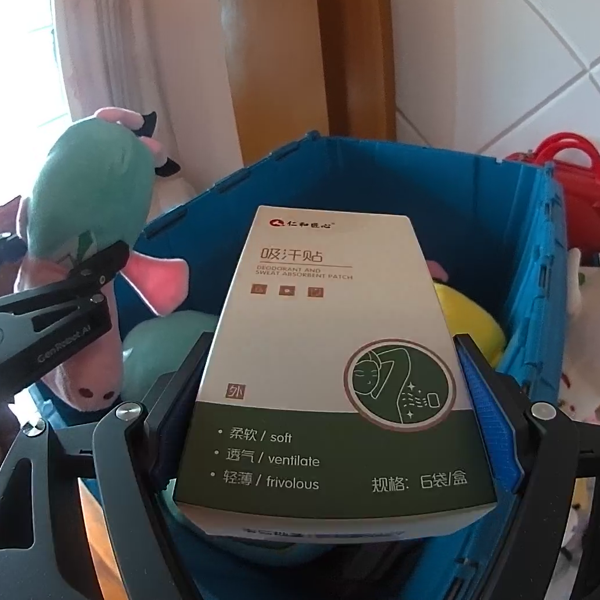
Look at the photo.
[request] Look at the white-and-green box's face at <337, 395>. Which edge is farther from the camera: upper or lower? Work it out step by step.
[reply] Normal (right, down, forward): (0.03, -0.72, -0.69)
Result: upper
